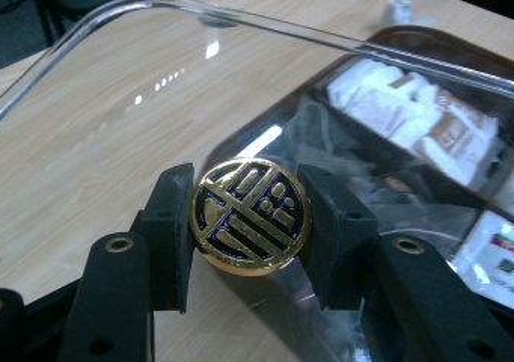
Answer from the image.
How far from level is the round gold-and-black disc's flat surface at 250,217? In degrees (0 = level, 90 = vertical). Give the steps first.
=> Normal (right, down, forward): [0.06, -0.32, -0.95]
Up: [0.12, -0.56, -0.82]
Result: 16 degrees
